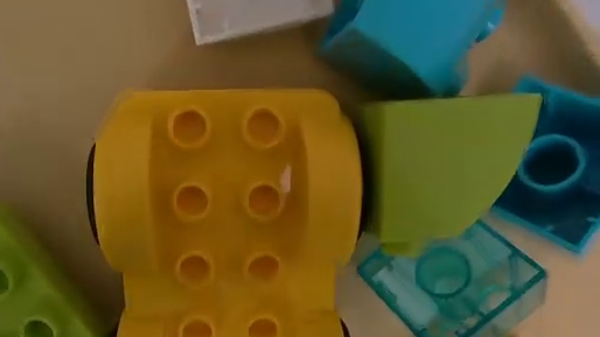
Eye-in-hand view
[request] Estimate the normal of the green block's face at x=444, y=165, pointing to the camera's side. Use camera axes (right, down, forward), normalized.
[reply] (0.15, 0.09, -0.98)
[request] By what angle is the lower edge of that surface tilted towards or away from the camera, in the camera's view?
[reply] 6 degrees away from the camera
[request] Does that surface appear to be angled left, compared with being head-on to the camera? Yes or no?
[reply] No
